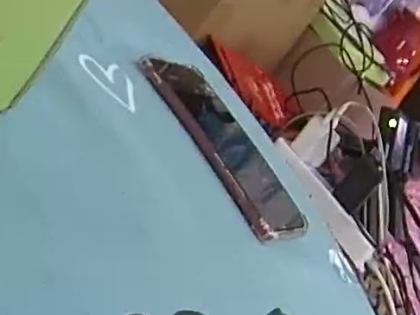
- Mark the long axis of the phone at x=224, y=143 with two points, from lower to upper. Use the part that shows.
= x=287, y=243 and x=153, y=48
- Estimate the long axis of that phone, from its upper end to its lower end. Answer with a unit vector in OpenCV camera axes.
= [0.55, 0.76, -0.35]
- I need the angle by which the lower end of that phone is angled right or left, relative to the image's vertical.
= right by 34°
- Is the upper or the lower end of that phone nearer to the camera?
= the lower end
